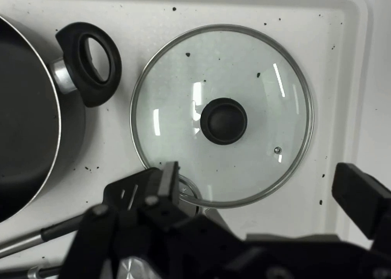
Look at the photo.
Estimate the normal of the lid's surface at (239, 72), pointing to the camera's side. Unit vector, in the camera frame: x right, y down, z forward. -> [-0.02, 0.12, -0.99]
